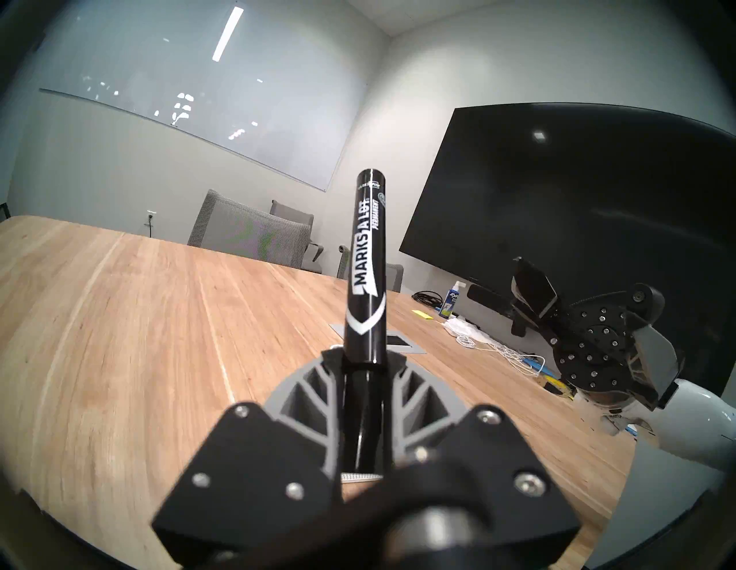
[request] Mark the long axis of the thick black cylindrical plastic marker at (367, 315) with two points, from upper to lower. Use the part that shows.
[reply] (373, 169) and (360, 472)
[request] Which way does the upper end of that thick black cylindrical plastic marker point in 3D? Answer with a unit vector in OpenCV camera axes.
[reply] x=0.04, y=-0.85, z=0.52
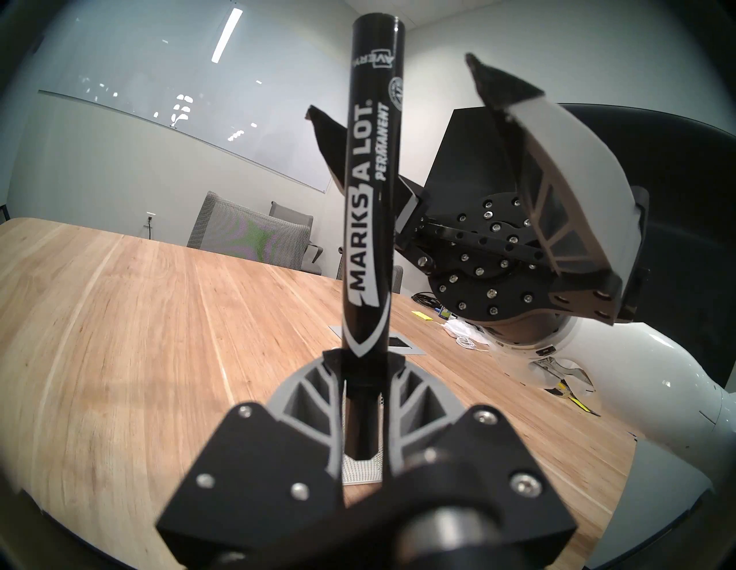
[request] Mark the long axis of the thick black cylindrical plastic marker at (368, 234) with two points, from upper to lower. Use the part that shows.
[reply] (377, 13) and (362, 432)
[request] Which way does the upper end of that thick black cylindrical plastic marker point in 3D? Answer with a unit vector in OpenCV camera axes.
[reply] x=0.04, y=-0.98, z=-0.22
